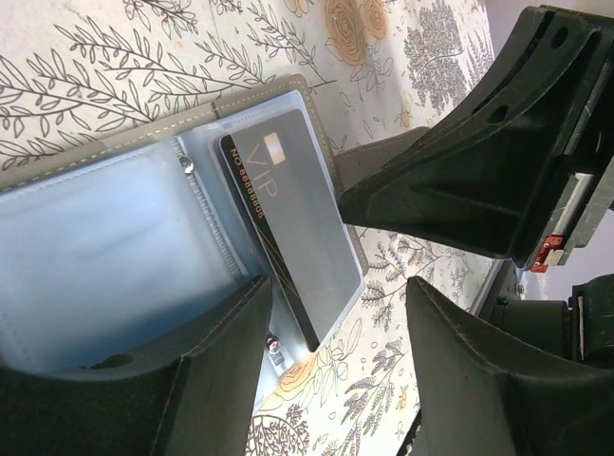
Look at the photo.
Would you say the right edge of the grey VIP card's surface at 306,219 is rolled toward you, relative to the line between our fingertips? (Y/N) N
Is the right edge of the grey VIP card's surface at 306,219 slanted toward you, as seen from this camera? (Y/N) N
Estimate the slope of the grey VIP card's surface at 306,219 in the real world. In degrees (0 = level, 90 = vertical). 5 deg
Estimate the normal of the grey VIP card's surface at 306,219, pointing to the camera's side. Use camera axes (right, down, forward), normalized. (0.81, -0.11, -0.57)
